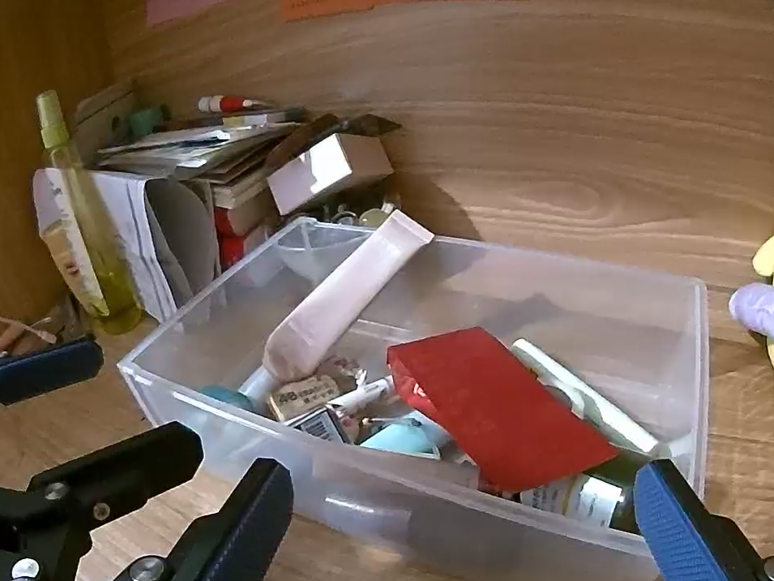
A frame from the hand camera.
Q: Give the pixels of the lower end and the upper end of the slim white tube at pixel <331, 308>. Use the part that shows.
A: <251, 401> and <416, 218>
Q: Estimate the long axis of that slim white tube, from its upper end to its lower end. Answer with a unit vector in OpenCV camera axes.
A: x=-0.68, y=0.73, z=-0.10
